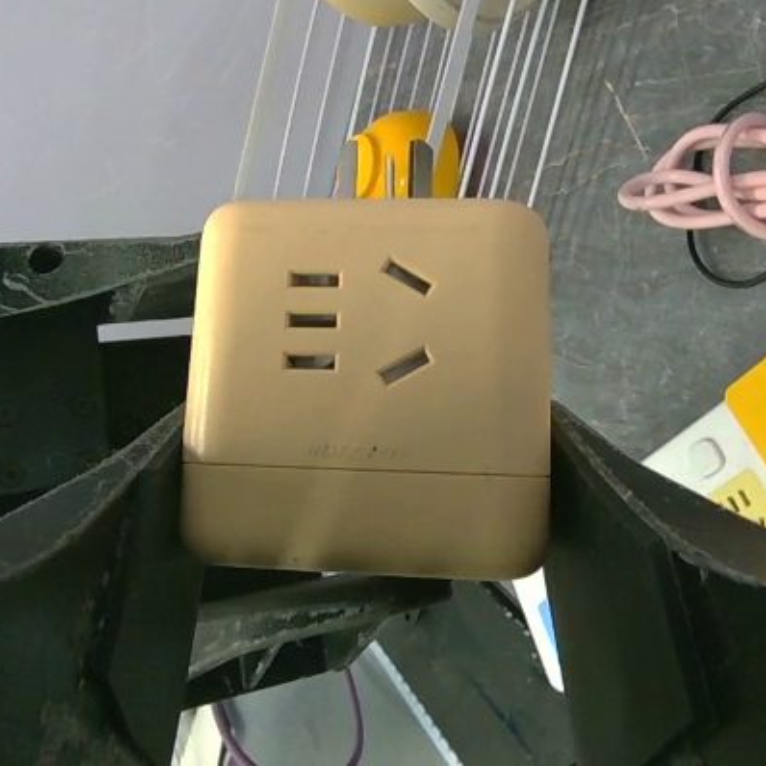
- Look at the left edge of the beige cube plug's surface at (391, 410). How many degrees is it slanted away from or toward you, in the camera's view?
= away by 3°
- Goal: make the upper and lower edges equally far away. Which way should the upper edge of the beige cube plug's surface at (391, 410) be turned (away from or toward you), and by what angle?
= turn it toward me by 2°
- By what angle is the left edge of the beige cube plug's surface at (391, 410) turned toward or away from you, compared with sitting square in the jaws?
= away by 3°
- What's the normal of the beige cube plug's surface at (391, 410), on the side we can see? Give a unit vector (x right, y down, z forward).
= [-0.06, -0.08, -1.00]
